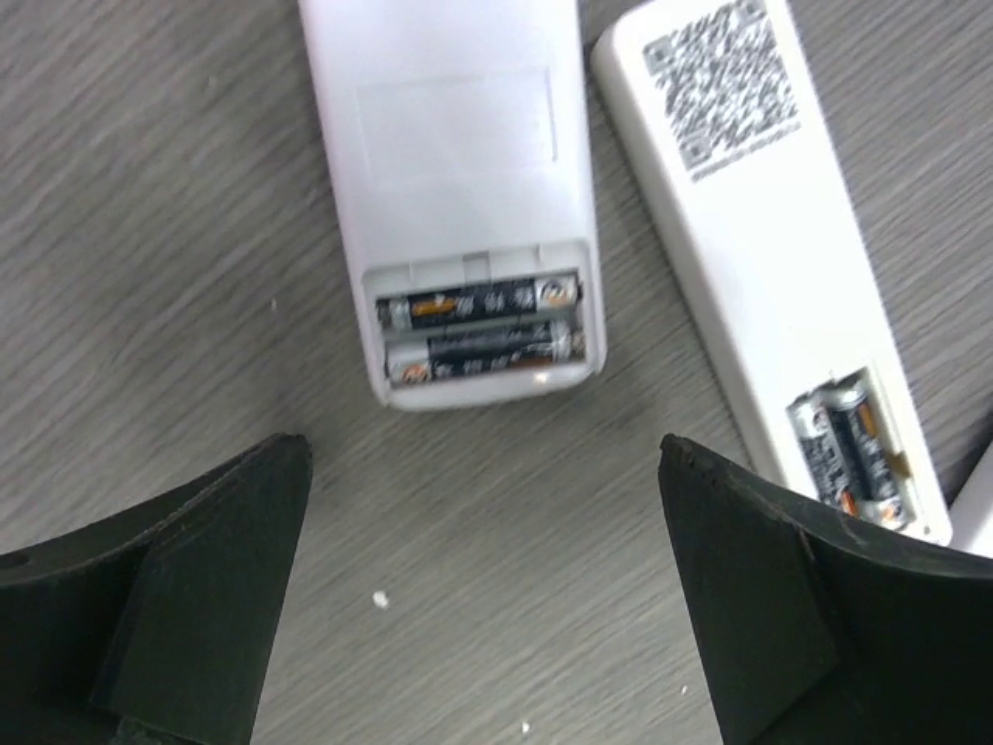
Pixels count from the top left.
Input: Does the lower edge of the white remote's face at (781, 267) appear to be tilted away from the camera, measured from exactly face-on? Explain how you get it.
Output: Normal (right, down, forward): [0.09, 0.29, -0.95]
Result: yes
